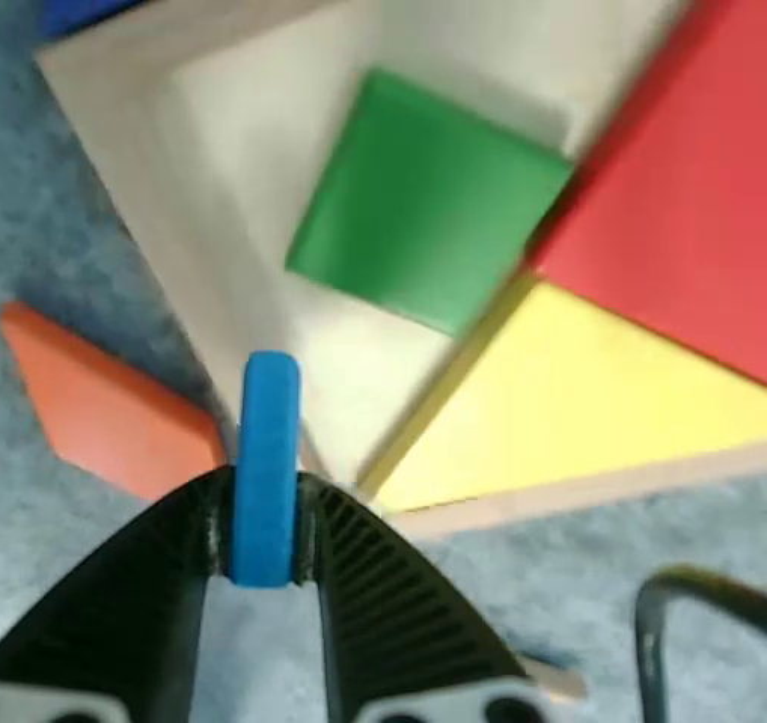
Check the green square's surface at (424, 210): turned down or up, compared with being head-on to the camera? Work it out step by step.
Normal (right, down, forward): [0.02, 0.52, -0.86]
Result: down
